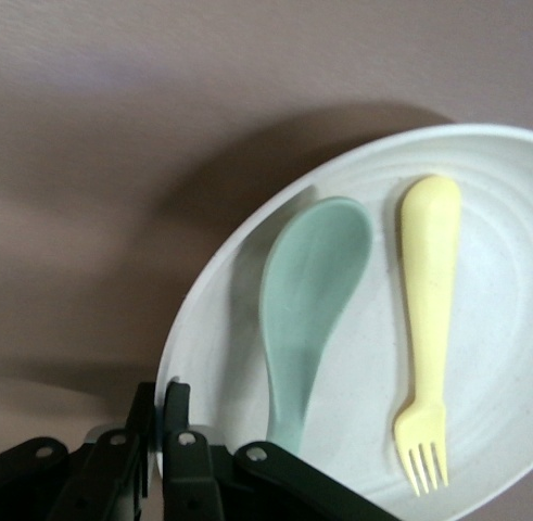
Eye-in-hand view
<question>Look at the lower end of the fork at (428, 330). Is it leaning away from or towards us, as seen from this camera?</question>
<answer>away from us</answer>
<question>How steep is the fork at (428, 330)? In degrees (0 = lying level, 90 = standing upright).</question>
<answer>0 degrees</answer>
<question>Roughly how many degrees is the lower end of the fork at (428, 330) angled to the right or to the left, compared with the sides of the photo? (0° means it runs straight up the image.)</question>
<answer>to the left by 2 degrees</answer>
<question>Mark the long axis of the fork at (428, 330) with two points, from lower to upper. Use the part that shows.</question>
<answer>(421, 496) and (434, 176)</answer>
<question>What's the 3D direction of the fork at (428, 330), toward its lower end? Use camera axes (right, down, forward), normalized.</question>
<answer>(0.13, 0.88, 0.45)</answer>
